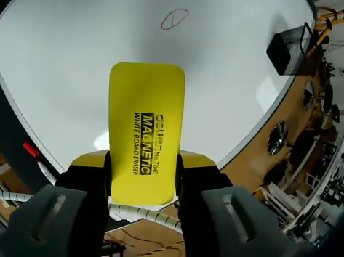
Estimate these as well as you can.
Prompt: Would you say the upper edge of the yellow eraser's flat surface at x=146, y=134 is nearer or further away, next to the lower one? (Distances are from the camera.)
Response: Nearer.

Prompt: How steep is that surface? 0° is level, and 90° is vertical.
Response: 4°.

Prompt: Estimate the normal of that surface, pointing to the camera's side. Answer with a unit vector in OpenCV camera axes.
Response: (0.20, 0.24, -0.95)

